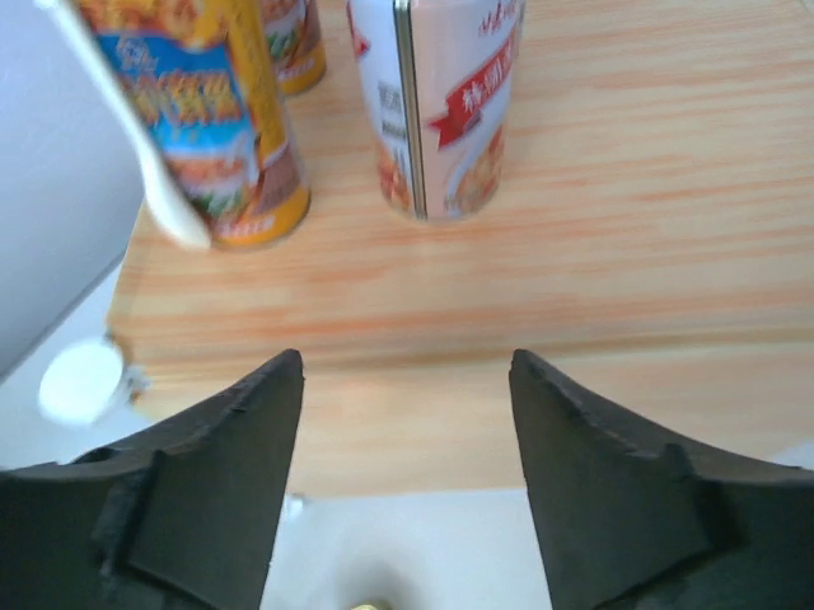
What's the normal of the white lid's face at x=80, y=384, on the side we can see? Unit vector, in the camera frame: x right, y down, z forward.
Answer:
[-0.10, -0.45, -0.89]
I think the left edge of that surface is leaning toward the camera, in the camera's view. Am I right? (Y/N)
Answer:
N
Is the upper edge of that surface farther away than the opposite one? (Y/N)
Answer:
Y
